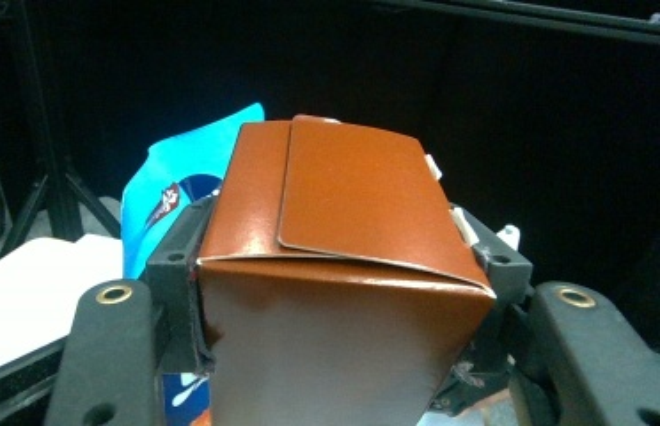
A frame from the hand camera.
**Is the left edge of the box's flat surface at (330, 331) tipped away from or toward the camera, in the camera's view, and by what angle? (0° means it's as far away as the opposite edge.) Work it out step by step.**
Normal (right, down, forward): x=0.07, y=0.55, z=-0.84
Result: toward the camera by 5 deg

